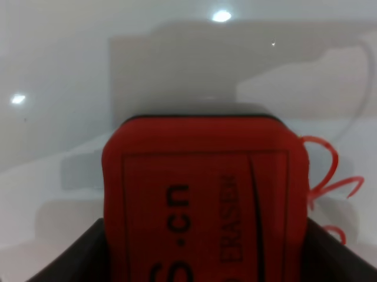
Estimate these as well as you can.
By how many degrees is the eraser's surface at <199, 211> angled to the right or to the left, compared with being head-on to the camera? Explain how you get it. Normal (right, down, forward): (0.05, 0.08, -1.00)
Result: Right by 5 deg
